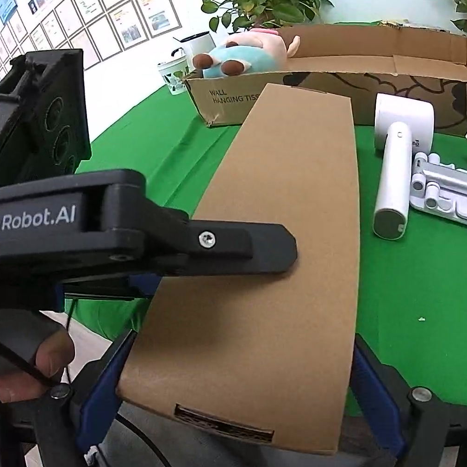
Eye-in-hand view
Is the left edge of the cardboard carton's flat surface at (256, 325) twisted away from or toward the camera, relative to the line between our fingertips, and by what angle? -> 0 deg
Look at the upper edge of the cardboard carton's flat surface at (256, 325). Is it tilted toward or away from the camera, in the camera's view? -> away
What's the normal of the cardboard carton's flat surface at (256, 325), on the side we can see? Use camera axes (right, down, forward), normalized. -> [-0.01, -0.61, -0.79]
